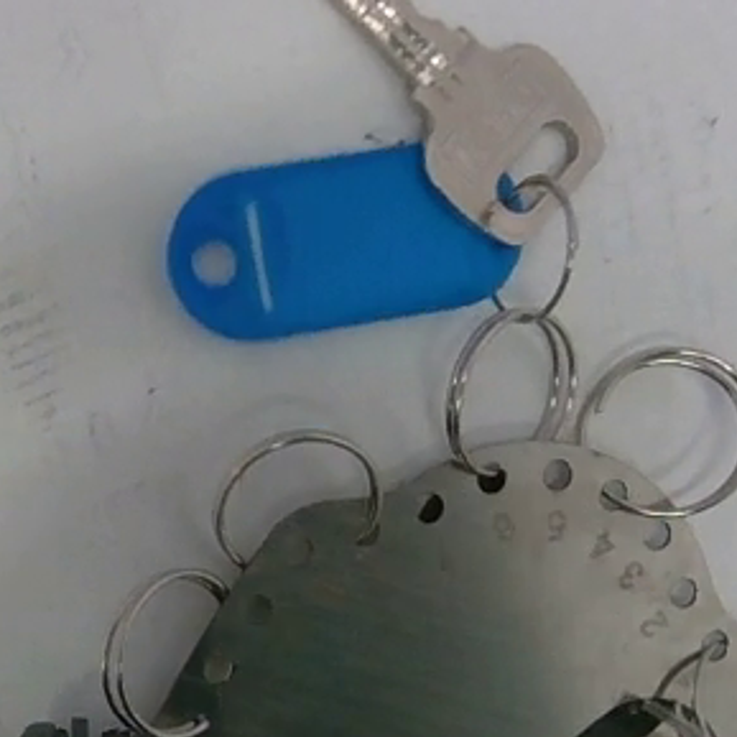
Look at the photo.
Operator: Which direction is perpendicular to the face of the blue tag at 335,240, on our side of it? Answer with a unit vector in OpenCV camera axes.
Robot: (0.41, -0.06, -0.91)
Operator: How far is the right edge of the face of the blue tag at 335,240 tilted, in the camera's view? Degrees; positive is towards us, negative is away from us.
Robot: -22
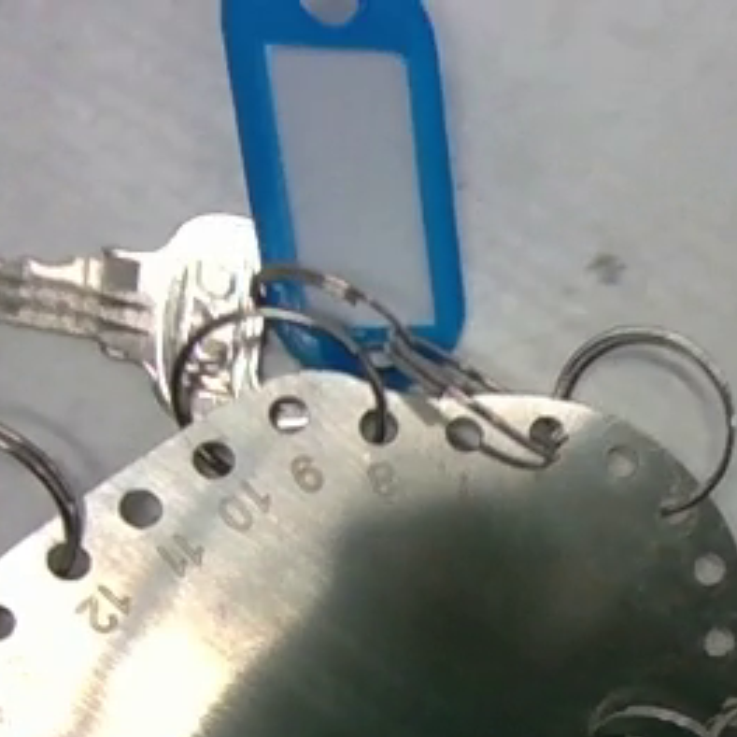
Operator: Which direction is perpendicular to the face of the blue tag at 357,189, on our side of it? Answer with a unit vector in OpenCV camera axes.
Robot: (-0.07, -0.14, -0.99)
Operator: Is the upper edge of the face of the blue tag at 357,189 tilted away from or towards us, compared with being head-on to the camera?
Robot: Away.
